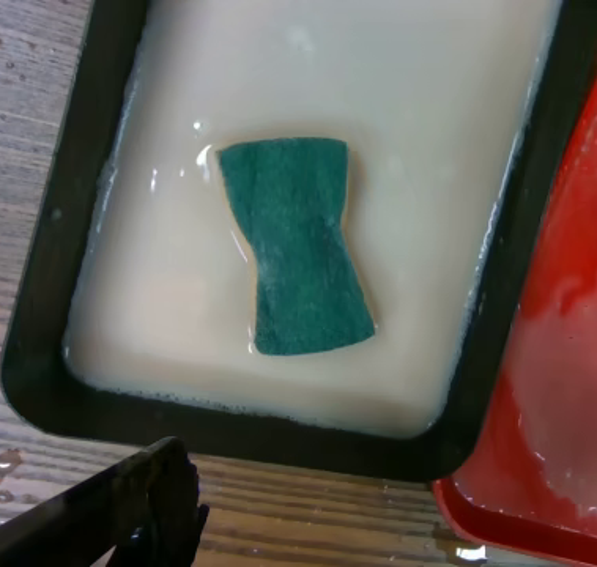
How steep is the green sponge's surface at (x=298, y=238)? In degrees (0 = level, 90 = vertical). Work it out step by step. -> Normal (right, down, forward): x=-0.01, y=0.10, z=-1.00
Up: x=0.03, y=0.14, z=-0.99
Result: 3 degrees
